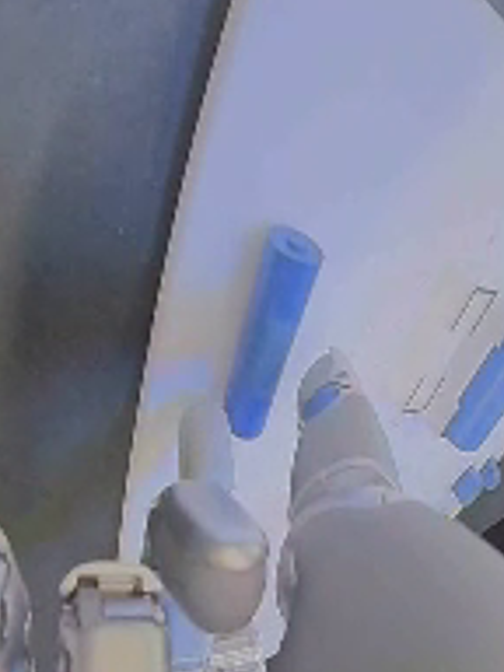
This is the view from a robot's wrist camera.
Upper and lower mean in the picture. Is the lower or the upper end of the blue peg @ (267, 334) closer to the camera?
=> upper
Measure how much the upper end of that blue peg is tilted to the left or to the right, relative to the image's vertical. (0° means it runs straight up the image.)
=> 18° right
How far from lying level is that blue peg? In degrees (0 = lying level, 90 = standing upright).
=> 1°
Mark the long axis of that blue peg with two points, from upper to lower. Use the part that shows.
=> (301, 232) and (236, 436)
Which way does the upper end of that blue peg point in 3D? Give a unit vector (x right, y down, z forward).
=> x=0.29, y=-0.79, z=-0.54
